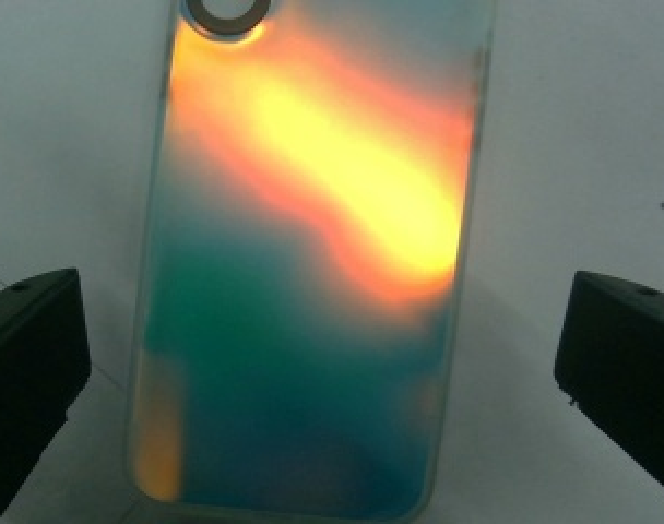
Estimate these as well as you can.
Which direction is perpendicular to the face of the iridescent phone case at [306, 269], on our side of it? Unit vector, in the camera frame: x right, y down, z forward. (0.12, 0.04, -0.99)
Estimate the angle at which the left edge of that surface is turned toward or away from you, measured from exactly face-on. toward me by 4°
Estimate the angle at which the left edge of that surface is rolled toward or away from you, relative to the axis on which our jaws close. 0°
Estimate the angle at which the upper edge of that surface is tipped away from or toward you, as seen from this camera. toward me by 3°
